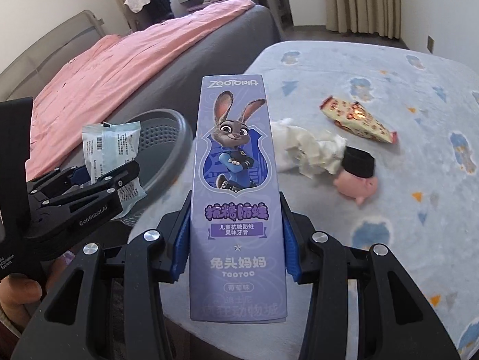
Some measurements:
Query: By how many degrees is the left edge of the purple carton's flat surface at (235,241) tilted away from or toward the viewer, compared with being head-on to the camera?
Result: Away by 2 degrees.
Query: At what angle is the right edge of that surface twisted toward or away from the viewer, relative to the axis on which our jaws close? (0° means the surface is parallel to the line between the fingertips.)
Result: Toward by 2 degrees.
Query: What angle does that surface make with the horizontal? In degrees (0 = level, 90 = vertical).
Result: 17 degrees.
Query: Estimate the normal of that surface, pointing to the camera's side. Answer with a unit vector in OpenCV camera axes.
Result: x=-0.02, y=-0.40, z=-0.92
